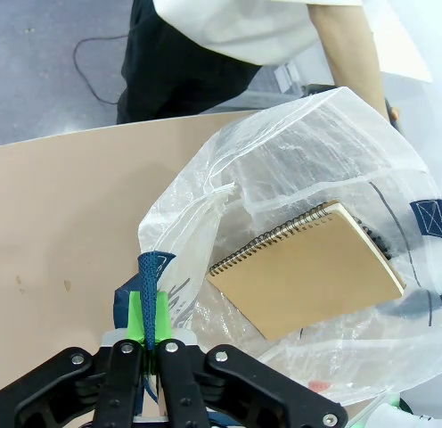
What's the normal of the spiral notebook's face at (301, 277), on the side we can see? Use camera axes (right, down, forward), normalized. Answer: (-0.43, 0.61, -0.67)
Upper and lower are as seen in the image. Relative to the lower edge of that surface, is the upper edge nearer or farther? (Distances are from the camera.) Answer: nearer
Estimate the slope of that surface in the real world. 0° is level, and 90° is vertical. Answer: 74°
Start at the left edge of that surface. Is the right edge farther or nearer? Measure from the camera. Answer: nearer
